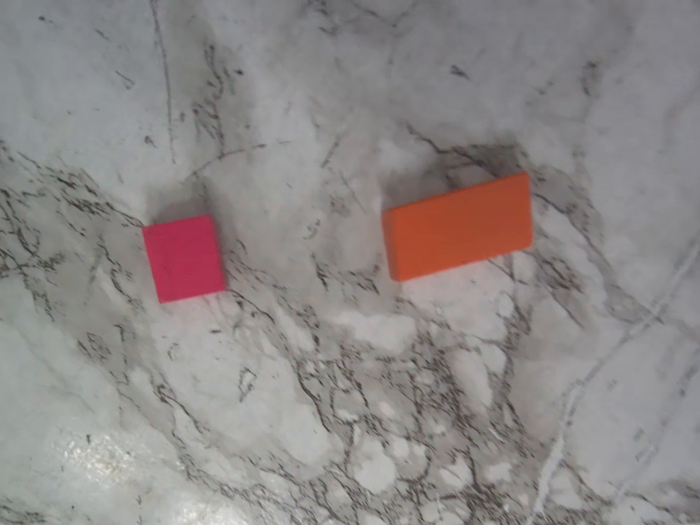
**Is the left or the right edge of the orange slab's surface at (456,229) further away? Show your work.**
Normal (right, down, forward): [0.21, 0.07, -0.97]
Result: The right edge

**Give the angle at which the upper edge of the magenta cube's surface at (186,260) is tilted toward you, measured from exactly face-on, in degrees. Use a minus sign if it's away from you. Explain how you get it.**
Normal (right, down, forward): [0.20, 0.05, -0.98]
Result: 3

